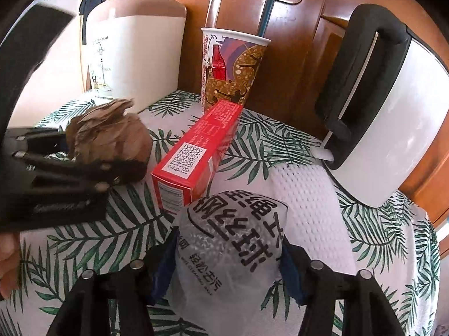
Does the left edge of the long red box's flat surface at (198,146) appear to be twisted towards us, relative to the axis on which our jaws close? Yes.
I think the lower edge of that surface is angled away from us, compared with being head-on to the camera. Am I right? No.
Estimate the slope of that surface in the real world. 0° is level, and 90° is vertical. 3°.
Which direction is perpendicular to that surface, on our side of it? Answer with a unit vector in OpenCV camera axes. (0.21, -0.69, -0.70)
